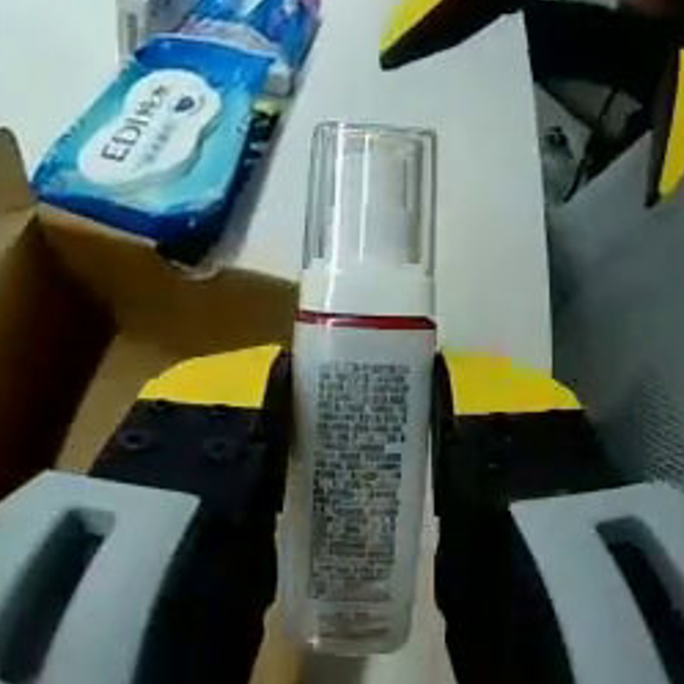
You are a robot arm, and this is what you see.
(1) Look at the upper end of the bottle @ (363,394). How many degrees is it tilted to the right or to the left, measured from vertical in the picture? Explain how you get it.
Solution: Ends: upper (375,125); lower (349,654)
Result: 3° to the right
